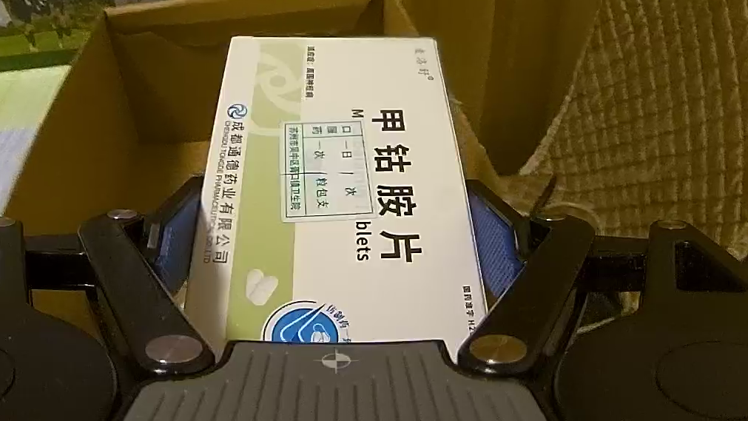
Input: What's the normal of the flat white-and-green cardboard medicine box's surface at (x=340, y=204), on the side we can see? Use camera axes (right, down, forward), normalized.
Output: x=0.04, y=-0.54, z=-0.84
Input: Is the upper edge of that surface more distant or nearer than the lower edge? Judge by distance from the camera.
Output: more distant
